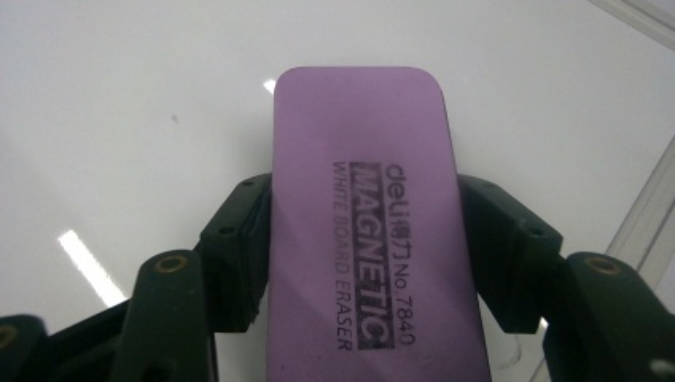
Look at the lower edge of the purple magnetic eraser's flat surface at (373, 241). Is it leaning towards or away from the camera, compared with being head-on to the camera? towards
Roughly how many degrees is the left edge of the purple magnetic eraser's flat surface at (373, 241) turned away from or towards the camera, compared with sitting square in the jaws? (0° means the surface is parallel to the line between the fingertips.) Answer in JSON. {"direction": "towards", "degrees": 1}
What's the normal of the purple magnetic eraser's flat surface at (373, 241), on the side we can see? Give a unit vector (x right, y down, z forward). [0.02, -0.30, -0.95]
